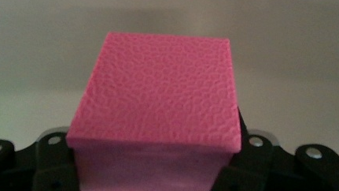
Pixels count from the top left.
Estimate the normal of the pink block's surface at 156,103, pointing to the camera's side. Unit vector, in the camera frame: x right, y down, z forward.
x=0.01, y=-0.63, z=-0.77
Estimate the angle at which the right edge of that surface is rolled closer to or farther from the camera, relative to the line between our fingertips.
4° farther
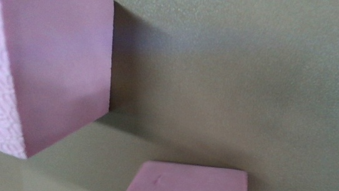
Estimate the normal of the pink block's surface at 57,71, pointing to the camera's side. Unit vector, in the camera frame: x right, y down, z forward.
x=0.93, y=0.25, z=-0.26
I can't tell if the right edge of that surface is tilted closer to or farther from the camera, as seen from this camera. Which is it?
farther
